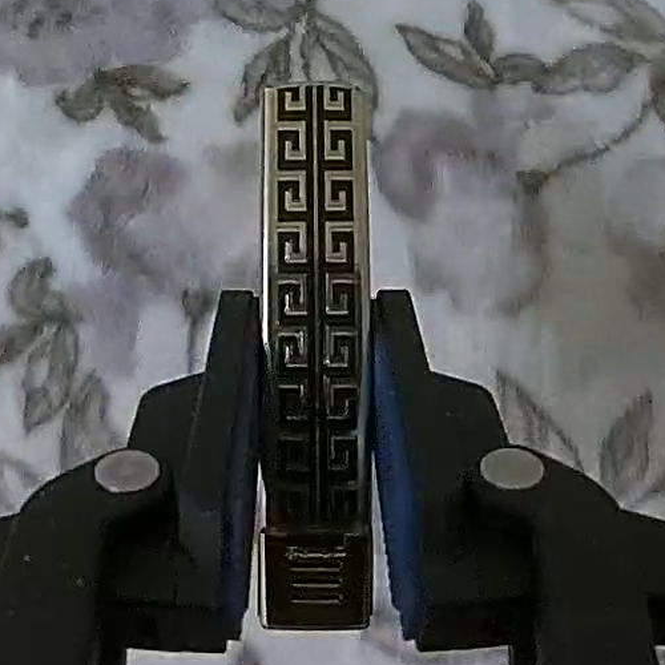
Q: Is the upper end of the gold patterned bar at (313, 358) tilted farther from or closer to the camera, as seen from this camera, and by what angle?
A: Farther from the camera by 3 degrees
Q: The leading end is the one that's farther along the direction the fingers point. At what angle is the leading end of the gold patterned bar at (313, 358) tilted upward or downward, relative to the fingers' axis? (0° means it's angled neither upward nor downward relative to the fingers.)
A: Upward by 55 degrees
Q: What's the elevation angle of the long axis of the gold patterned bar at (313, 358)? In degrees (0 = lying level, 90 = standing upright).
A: 2 degrees
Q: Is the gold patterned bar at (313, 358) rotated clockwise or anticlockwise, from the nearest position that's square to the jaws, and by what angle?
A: Anticlockwise by 1 degree
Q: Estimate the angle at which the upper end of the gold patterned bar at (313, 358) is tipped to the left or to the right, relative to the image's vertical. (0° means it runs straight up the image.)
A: To the left by 1 degree
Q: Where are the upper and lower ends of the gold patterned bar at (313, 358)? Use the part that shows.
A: (308, 84) and (318, 629)
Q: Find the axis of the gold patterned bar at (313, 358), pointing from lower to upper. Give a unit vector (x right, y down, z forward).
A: (-0.02, -1.00, 0.07)
